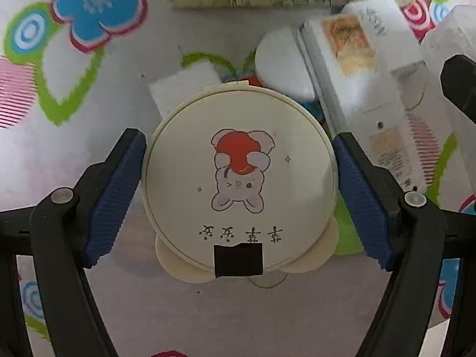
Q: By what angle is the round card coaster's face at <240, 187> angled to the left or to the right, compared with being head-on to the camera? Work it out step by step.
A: Normal (right, down, forward): [-0.03, 0.02, -1.00]
Result: 1 deg to the left
